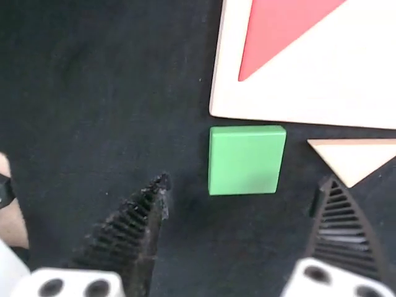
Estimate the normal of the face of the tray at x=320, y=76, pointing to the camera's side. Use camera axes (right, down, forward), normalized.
(0.11, 0.43, -0.90)
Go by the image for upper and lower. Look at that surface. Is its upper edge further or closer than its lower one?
Closer
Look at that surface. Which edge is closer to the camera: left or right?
Left
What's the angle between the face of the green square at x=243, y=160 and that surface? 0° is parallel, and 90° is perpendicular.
3 degrees
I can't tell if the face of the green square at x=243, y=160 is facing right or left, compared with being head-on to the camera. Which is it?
Right
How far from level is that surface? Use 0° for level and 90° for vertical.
1 degree
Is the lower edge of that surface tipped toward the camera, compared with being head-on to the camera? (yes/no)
No
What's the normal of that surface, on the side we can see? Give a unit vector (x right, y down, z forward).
(0.09, 0.48, -0.87)
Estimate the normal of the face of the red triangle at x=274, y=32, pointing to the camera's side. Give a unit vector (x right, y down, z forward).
(0.12, 0.49, -0.87)
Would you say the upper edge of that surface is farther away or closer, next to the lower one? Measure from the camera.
Closer
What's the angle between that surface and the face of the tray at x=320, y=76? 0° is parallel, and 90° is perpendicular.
4 degrees
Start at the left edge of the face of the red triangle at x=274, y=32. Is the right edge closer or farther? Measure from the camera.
Farther
